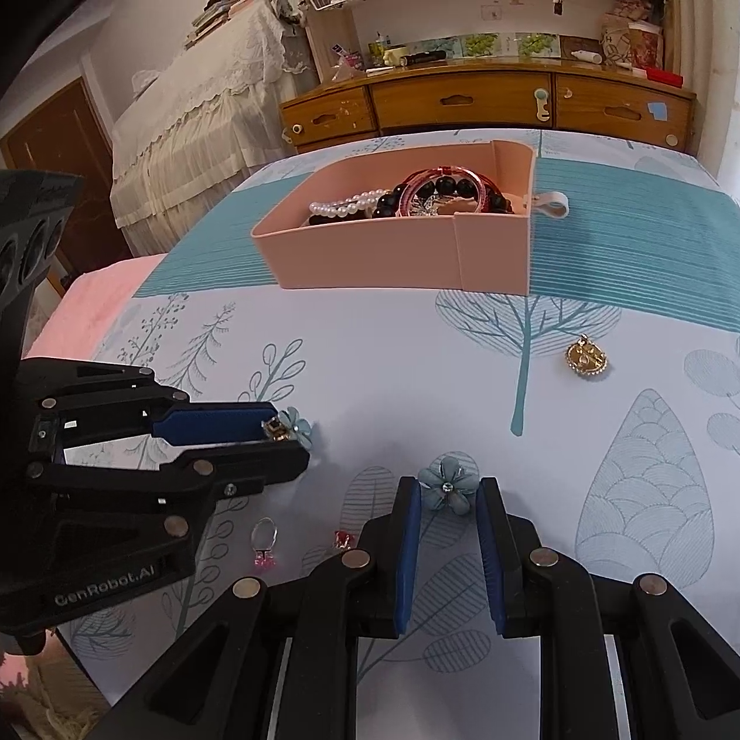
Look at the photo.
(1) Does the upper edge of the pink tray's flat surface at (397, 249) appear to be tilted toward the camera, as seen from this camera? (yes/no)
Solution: Yes
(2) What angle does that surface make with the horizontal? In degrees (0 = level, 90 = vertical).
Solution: 90 degrees
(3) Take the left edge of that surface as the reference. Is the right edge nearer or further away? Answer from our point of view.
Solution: Nearer
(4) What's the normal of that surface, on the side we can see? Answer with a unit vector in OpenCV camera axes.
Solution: [-0.34, 0.80, -0.50]
